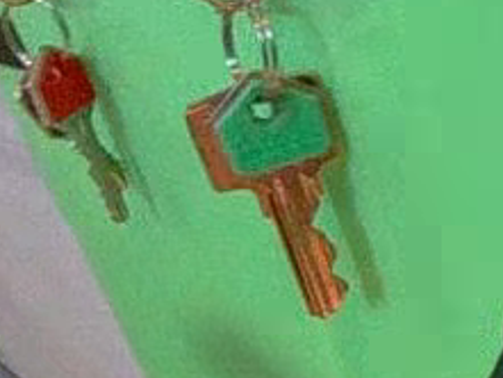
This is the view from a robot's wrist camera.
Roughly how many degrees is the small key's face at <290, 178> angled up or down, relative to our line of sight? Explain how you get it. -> Normal (right, down, forward): x=0.12, y=0.38, z=-0.92
Result: 22° down.
